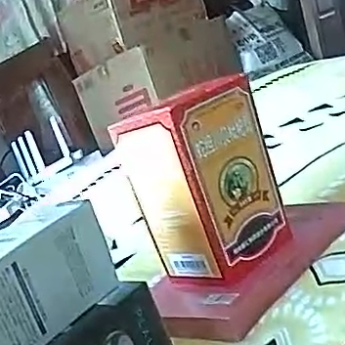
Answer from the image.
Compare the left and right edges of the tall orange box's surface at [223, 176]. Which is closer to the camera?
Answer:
the left edge
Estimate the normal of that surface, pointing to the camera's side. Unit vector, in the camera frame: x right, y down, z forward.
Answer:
[0.59, -0.06, -0.80]
